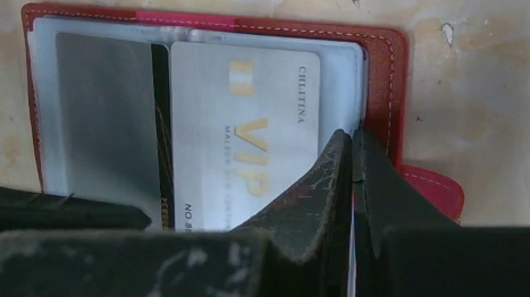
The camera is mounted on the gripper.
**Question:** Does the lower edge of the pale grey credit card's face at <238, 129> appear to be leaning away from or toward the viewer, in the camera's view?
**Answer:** away

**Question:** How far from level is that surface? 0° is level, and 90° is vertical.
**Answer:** 2°

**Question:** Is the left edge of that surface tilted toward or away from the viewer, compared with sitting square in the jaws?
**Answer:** away

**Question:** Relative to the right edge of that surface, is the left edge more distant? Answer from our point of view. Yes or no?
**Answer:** yes

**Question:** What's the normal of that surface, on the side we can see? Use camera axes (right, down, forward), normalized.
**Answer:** (-0.50, 0.31, -0.81)

